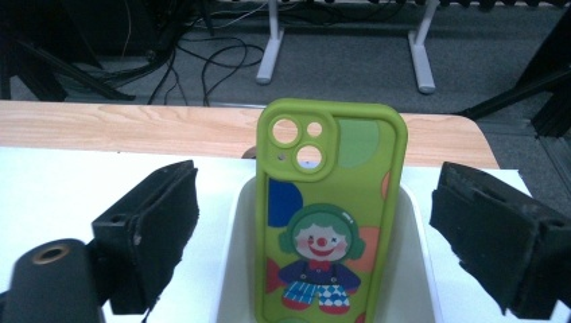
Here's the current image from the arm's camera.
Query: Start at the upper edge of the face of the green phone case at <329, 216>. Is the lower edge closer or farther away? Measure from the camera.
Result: Farther away.
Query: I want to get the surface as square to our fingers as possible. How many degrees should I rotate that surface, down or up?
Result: 0°.
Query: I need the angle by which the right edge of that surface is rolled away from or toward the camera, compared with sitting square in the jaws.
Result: Toward by 5°.
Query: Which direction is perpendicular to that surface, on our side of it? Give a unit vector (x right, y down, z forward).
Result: x=-0.07, y=0.31, z=-0.95
